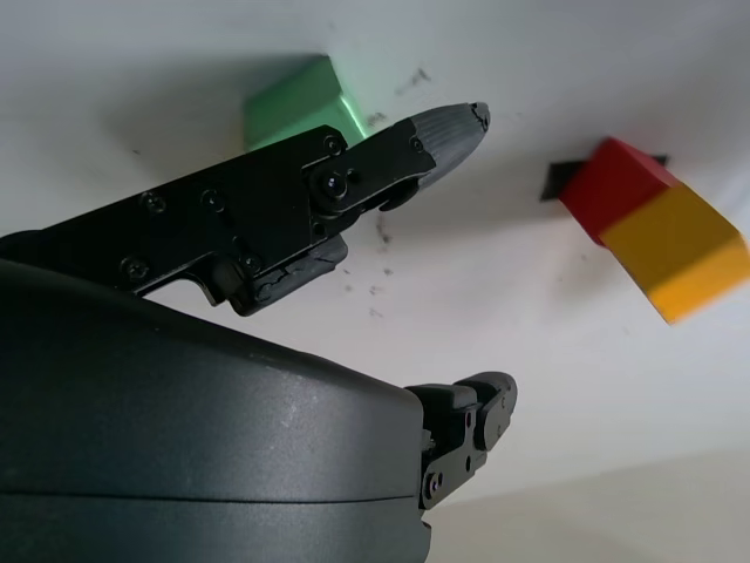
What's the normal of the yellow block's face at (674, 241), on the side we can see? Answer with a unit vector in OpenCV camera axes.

[-0.72, -0.28, -0.63]

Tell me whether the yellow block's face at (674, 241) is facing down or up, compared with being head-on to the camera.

up

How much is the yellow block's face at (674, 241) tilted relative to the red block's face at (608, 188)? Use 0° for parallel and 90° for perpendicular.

16°

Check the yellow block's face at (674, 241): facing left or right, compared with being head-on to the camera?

left

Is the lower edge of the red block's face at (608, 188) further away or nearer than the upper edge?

nearer

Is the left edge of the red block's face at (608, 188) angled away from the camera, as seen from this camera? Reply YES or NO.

YES

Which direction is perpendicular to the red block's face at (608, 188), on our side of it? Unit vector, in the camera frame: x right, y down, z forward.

[-0.88, -0.27, -0.40]

